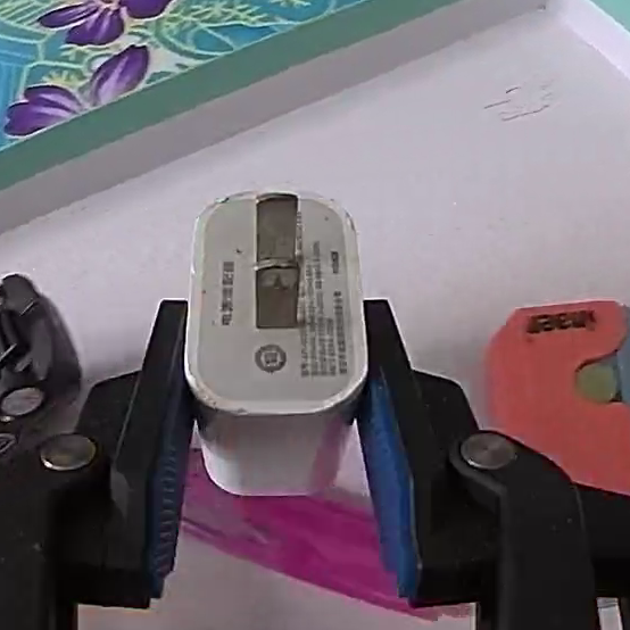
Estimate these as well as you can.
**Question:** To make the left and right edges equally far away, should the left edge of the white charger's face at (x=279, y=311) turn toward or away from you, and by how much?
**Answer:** Turn it 1° away from me.

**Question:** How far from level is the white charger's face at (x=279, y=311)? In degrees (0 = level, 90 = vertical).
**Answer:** 9°.

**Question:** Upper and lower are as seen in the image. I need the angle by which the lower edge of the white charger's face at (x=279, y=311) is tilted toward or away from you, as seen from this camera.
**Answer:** 29° toward.

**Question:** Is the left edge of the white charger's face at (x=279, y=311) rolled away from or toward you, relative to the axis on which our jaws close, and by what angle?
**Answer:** 0°.

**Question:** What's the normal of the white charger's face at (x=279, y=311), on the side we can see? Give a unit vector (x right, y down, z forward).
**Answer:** x=0.06, y=-0.49, z=-0.87

